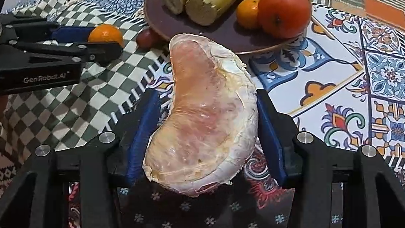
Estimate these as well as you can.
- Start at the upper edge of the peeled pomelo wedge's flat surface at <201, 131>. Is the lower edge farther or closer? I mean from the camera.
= Closer
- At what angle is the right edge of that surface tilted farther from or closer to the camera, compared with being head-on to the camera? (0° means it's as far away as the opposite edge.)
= 7° closer
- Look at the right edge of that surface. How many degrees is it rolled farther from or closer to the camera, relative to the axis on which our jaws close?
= 6° closer
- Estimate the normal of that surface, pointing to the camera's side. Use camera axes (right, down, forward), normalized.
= [-0.10, -0.51, -0.86]
